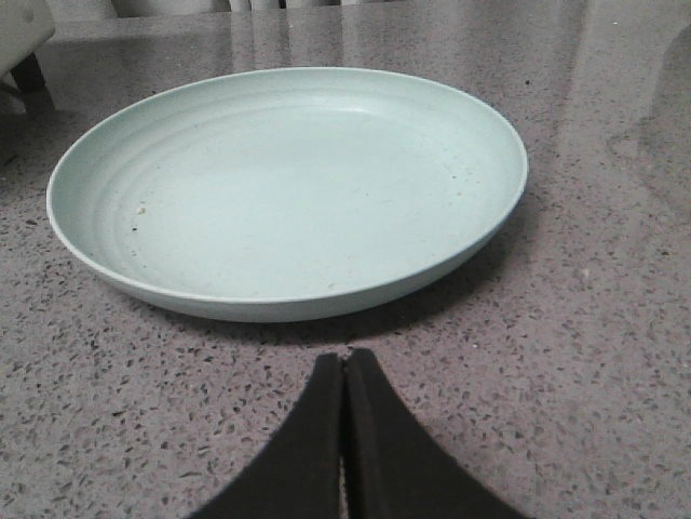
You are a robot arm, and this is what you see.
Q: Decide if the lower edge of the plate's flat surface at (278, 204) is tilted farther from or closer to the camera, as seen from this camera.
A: closer
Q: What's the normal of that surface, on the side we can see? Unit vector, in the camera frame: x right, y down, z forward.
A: (-0.04, -0.76, -0.65)
